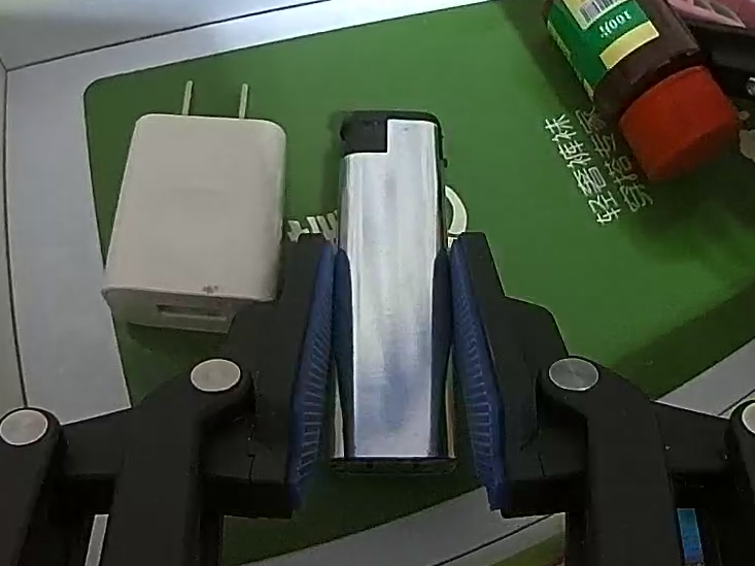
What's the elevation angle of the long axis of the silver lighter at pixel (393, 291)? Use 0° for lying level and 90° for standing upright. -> 1 degree
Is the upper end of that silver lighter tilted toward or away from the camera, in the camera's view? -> Away from the camera
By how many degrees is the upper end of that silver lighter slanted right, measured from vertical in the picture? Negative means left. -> -1
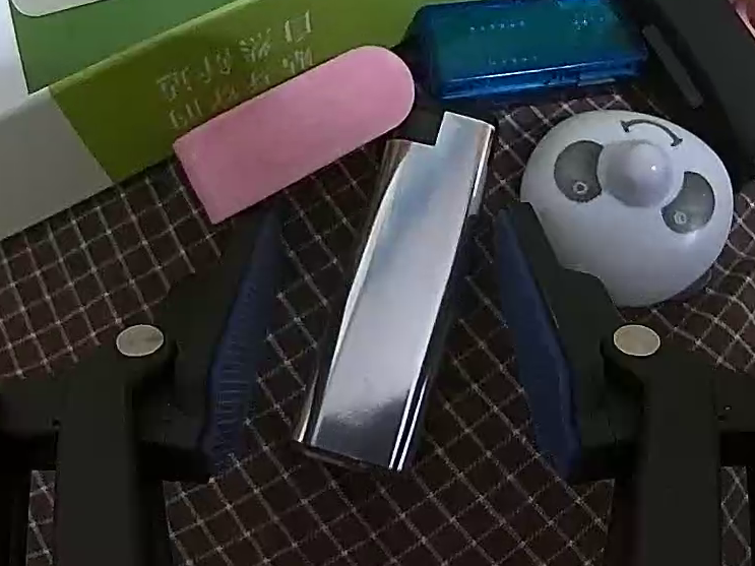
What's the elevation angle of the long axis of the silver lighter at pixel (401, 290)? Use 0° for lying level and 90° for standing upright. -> 1 degree
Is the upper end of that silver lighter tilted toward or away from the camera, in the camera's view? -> Away from the camera
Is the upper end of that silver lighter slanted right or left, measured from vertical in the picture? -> Right
